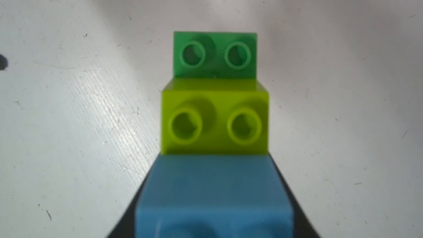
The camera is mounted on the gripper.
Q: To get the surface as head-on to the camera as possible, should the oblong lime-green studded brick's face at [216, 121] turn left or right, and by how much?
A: turn it left by 5°
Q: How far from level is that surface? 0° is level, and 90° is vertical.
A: 5°
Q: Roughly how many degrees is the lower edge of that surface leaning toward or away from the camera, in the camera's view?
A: away by 18°
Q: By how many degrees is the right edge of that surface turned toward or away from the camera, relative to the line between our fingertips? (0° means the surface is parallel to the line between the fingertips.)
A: away by 4°
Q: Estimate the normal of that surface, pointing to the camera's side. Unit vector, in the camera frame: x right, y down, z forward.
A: x=0.06, y=0.30, z=-0.95
